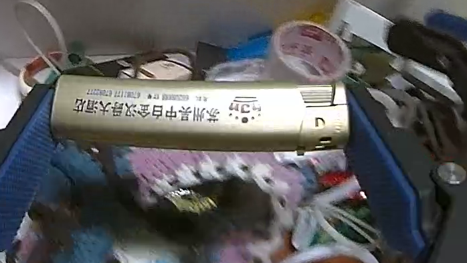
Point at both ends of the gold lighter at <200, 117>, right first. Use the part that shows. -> <349, 117> and <51, 105>
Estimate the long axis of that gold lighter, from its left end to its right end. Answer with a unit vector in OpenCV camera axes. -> x=1.00, y=0.03, z=0.04
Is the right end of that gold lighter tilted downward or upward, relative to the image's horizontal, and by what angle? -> down by 2°
